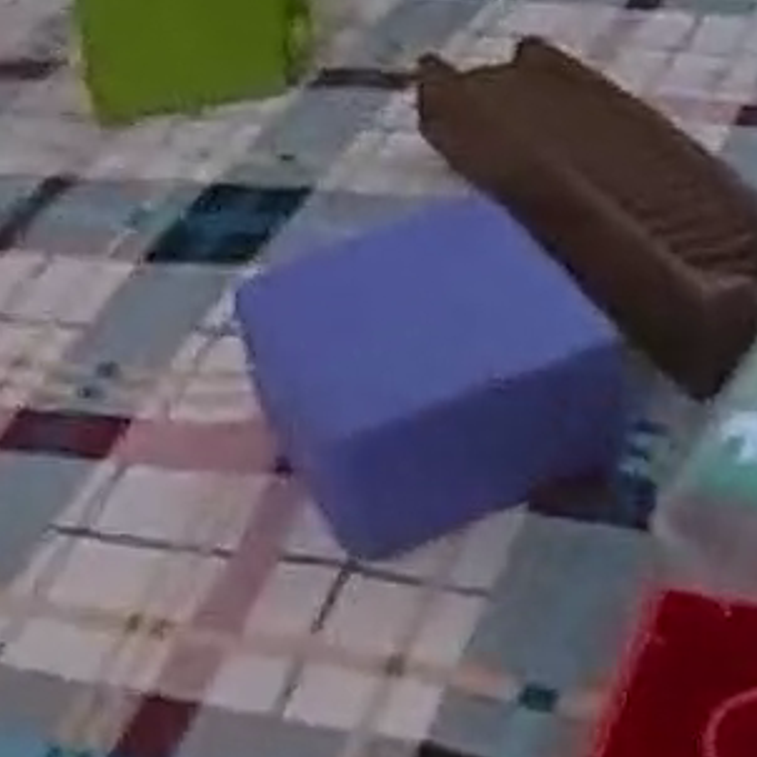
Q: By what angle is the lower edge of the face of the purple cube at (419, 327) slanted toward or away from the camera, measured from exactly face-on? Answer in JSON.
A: {"direction": "toward", "degrees": 53}
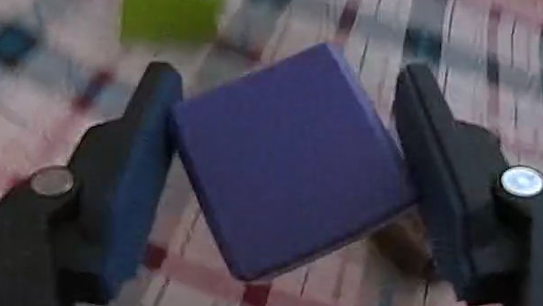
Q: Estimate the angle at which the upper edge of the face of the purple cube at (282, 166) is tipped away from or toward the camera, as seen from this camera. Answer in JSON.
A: {"direction": "away", "degrees": 16}
